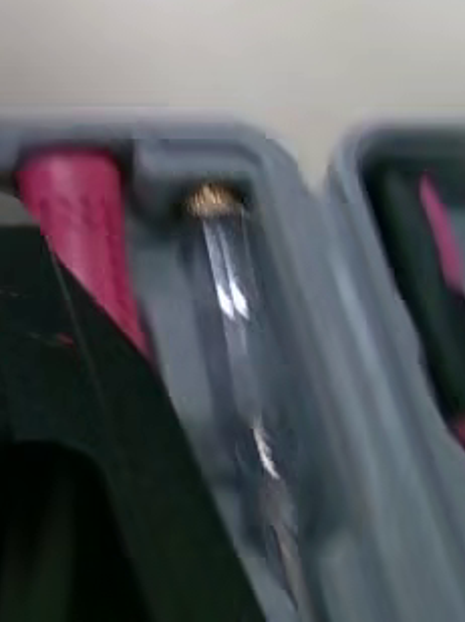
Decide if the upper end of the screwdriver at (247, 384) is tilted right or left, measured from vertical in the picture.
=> left
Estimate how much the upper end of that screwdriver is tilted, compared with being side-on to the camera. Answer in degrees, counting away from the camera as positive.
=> 21
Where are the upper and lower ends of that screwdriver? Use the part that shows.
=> (210, 183) and (290, 620)
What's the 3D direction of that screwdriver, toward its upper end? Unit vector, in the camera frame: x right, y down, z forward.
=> [-0.12, -0.90, 0.42]
